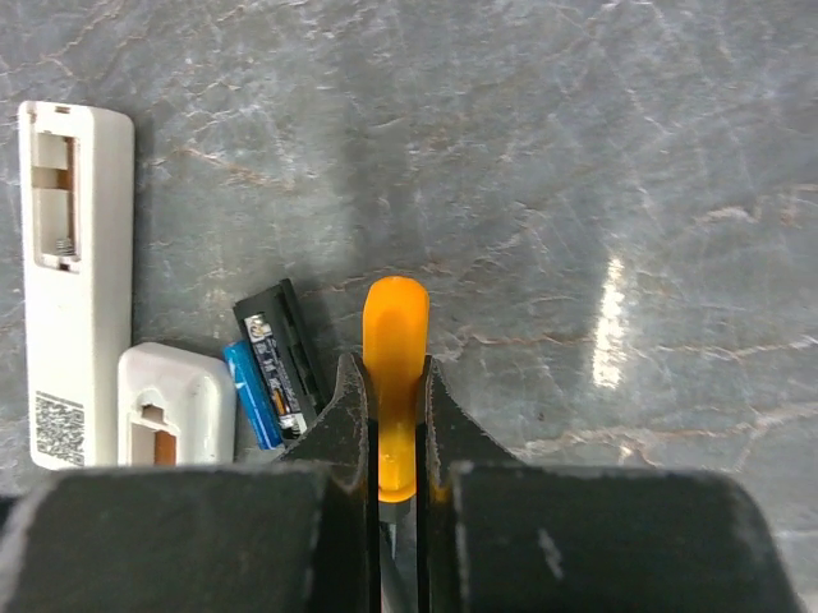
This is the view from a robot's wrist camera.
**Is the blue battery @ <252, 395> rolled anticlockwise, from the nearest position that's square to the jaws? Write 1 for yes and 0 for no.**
1

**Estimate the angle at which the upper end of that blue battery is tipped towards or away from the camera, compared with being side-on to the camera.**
5 degrees towards the camera

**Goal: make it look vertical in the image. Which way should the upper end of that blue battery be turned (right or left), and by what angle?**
turn it 22 degrees right

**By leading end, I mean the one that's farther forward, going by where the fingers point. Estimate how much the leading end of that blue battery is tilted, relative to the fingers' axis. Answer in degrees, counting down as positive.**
-42

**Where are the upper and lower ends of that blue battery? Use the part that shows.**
<232, 343> and <273, 447>

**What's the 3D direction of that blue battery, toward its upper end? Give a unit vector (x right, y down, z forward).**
(-0.36, -0.93, -0.04)

